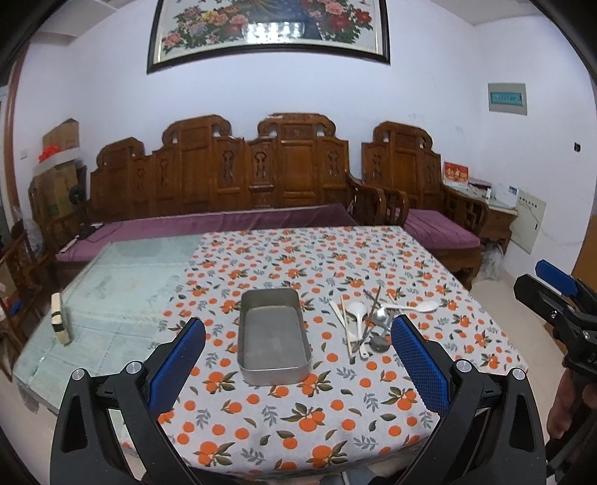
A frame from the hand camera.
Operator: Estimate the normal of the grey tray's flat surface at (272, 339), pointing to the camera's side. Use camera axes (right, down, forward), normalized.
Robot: x=0.01, y=-0.89, z=-0.45
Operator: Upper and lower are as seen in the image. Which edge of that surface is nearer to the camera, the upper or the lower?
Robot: The lower edge.
